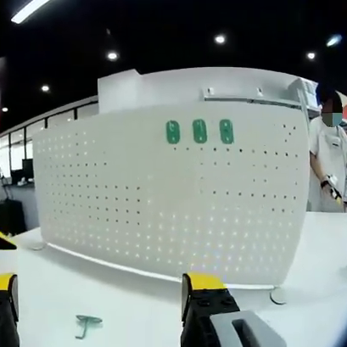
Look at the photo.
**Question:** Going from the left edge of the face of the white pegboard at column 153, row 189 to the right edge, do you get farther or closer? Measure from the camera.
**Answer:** Closer.

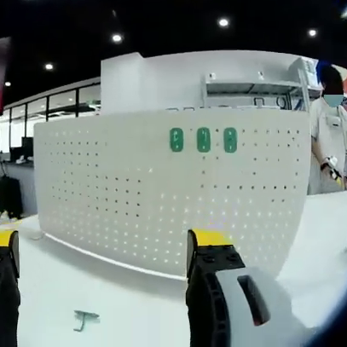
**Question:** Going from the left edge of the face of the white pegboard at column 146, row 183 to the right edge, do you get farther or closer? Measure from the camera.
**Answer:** Closer.

